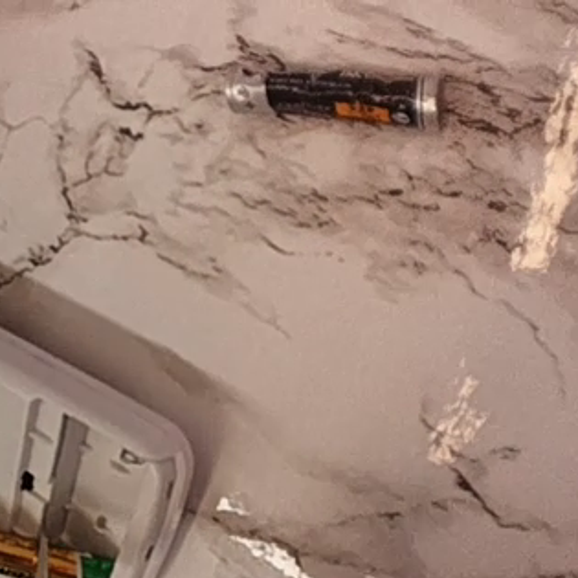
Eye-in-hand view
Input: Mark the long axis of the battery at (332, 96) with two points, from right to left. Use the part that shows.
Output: (439, 107) and (224, 92)
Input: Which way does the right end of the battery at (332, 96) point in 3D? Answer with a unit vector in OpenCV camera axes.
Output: x=0.93, y=0.17, z=-0.33
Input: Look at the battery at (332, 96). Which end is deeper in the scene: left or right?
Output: the left end
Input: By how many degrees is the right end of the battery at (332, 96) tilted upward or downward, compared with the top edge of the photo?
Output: 4° downward
